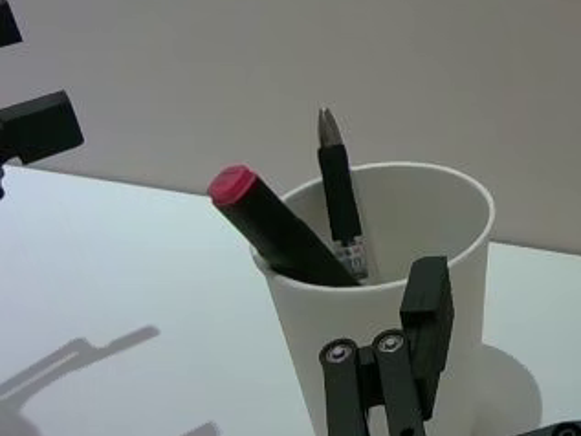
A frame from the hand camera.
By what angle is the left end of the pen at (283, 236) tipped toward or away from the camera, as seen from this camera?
toward by 36°
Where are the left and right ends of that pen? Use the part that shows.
(216, 177) and (348, 293)
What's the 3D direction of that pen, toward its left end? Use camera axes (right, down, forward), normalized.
(-0.59, -0.57, -0.58)
